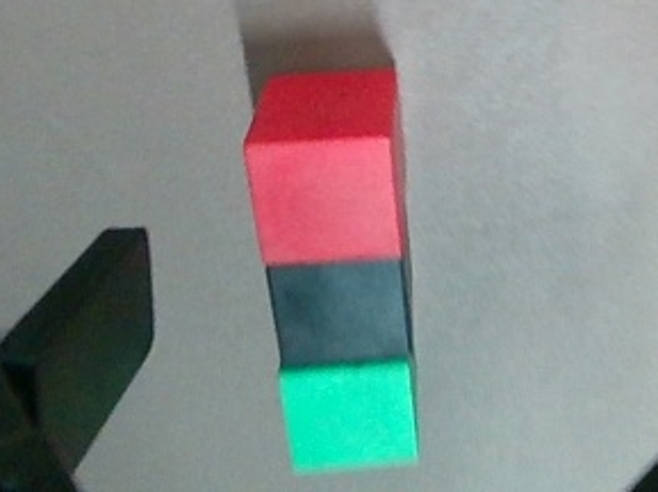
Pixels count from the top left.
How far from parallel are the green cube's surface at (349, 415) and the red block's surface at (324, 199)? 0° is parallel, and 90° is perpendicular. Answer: 6°
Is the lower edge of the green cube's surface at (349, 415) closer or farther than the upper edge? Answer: farther
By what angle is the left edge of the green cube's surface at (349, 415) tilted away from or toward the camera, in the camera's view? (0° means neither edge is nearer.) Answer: away from the camera by 5°
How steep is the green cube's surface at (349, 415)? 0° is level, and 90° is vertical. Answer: 4°
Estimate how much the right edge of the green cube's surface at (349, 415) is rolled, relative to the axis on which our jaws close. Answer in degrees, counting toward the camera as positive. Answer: -2
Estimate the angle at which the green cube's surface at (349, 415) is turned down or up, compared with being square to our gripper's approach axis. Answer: down by 11°
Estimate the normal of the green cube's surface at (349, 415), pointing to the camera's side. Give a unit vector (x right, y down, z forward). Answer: x=-0.10, y=0.56, z=-0.83
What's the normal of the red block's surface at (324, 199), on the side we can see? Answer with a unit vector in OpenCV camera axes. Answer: x=-0.07, y=0.48, z=-0.88
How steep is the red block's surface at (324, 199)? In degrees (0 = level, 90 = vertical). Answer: 9°
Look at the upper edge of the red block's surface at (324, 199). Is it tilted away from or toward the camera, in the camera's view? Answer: toward the camera
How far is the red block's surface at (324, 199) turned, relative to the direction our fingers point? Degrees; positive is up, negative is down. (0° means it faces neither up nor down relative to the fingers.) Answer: -5
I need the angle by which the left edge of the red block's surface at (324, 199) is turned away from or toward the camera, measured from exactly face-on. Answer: away from the camera by 5°
